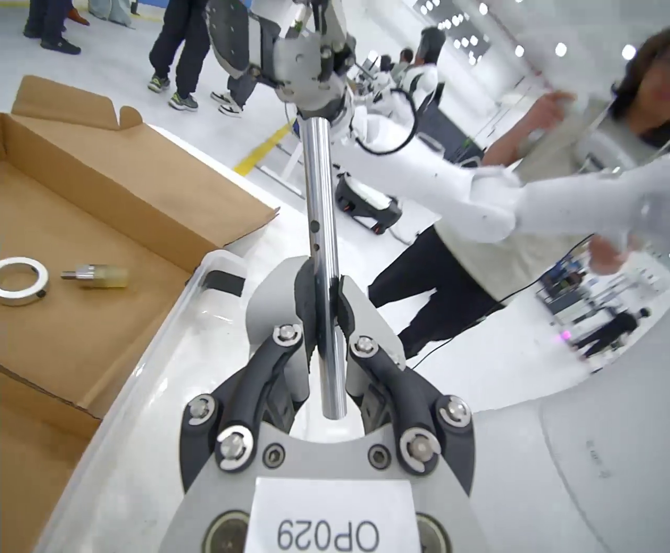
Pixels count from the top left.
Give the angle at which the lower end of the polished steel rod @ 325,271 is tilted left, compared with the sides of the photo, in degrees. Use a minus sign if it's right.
-4
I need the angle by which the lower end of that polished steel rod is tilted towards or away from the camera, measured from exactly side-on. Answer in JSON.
{"direction": "away", "degrees": 3}
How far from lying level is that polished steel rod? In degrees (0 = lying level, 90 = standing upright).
38 degrees
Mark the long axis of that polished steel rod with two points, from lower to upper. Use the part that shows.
335,419 and 315,117
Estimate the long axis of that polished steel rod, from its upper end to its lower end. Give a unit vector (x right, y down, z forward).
x=0.06, y=1.00, z=0.06
